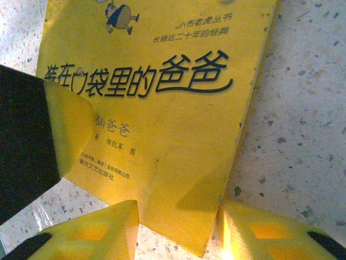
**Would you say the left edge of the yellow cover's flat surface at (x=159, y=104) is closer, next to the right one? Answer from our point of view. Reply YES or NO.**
NO

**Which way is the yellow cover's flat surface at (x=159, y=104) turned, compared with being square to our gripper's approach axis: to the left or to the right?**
left

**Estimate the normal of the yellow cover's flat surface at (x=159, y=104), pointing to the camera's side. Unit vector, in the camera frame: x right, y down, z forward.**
x=-0.47, y=-0.02, z=-0.88

